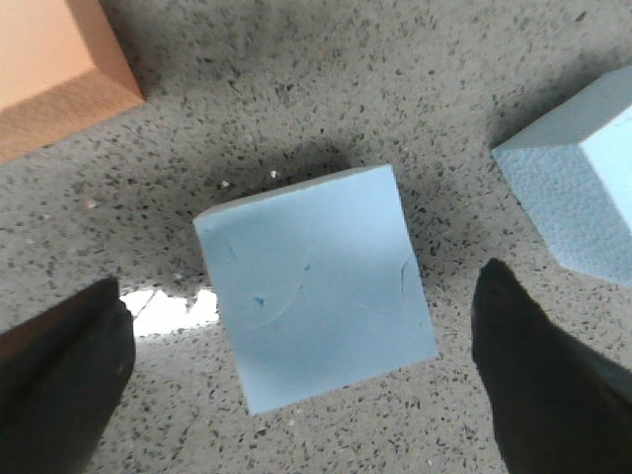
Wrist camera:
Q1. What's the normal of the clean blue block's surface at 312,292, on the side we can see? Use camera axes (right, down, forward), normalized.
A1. [0.13, 0.09, -0.99]

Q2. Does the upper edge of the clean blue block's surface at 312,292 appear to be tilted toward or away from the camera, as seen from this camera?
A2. toward the camera

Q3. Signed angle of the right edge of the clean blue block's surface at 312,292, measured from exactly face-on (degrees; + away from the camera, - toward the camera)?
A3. 7

